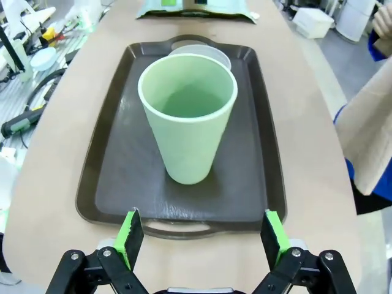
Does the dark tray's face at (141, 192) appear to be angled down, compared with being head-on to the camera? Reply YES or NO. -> NO
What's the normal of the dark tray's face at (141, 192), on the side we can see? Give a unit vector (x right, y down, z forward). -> x=0.02, y=-0.52, z=-0.85
